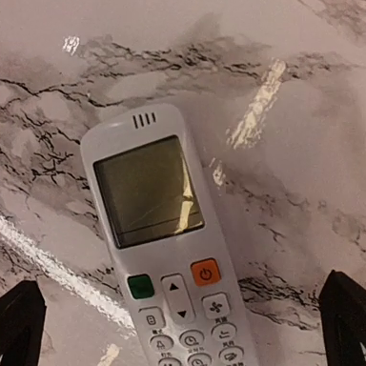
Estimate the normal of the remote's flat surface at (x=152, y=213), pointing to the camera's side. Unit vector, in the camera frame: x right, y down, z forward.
[-0.16, 0.03, -0.99]
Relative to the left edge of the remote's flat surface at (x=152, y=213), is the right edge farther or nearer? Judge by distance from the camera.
nearer
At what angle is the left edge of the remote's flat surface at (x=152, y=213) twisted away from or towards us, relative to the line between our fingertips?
10° away
